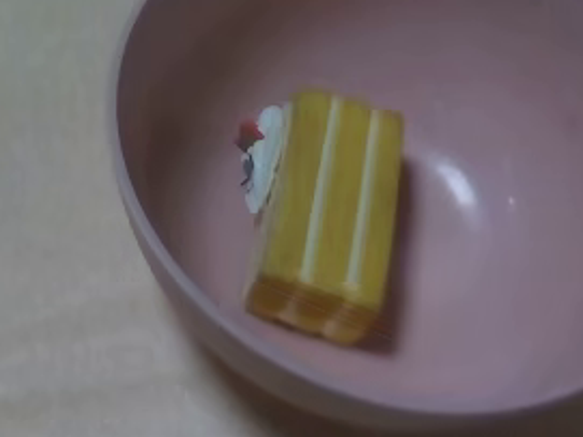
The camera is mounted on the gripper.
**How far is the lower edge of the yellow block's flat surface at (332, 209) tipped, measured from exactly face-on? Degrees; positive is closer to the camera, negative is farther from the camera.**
28

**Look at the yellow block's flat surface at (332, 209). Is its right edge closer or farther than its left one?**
Farther.

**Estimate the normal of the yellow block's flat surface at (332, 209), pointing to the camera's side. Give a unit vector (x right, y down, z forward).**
x=0.21, y=-0.44, z=-0.87

